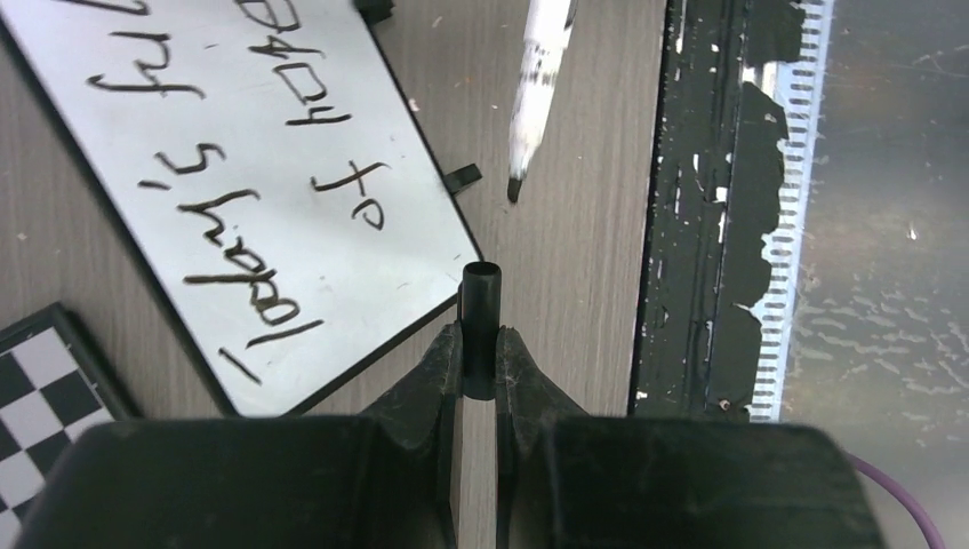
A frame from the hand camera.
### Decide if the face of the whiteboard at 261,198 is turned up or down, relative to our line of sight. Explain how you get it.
Normal (right, down, forward): [0.72, -0.26, -0.64]
Result: Up

